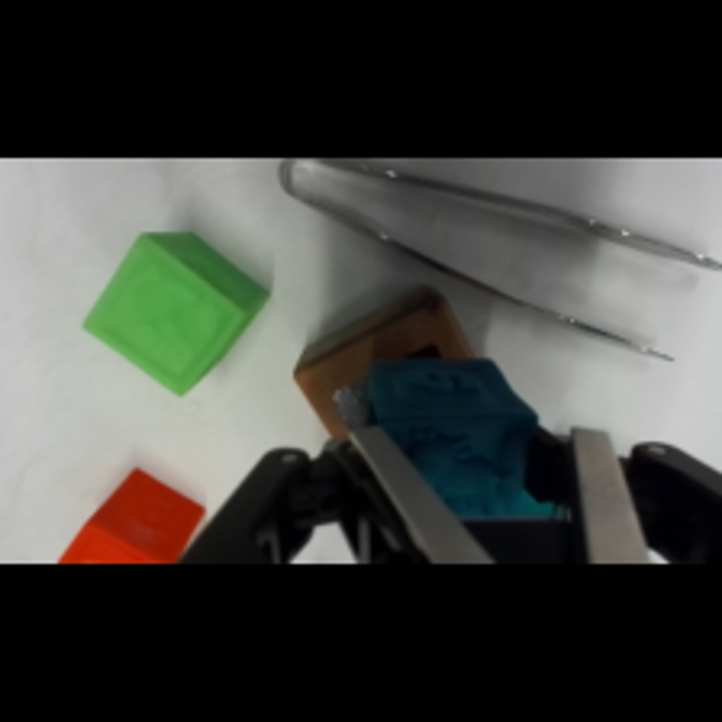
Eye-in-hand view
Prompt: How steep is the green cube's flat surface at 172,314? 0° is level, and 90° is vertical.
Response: 2 deg

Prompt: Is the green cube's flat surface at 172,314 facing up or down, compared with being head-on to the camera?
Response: down

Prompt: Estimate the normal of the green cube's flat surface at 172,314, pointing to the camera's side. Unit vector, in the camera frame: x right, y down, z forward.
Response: [-0.02, 0.31, -0.95]

